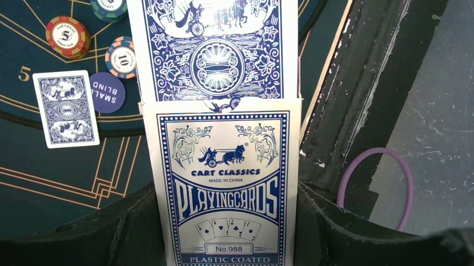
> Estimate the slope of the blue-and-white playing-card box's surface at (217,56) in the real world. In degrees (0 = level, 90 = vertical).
4°
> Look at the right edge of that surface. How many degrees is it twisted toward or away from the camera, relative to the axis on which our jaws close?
1° toward
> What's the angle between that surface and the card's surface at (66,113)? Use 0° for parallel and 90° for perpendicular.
3°
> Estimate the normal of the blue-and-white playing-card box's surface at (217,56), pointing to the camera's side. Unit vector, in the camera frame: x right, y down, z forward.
(-0.02, 0.17, -0.98)
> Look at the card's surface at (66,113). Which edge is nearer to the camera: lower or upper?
upper
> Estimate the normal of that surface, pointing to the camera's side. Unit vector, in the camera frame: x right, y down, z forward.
(0.03, 0.21, -0.98)
